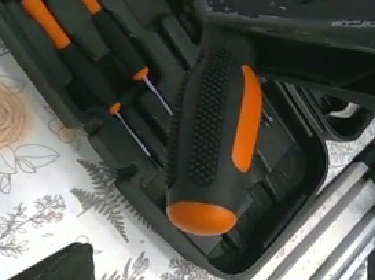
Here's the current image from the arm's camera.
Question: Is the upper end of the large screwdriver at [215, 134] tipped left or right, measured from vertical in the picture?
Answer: right

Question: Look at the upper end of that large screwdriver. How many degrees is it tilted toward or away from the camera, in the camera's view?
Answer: away from the camera by 24 deg

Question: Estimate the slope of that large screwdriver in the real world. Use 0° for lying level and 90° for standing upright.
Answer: 6 deg

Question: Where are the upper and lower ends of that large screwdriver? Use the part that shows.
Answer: [233, 31] and [198, 235]

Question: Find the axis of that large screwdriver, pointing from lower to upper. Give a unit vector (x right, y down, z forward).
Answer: x=0.18, y=-0.91, z=0.37

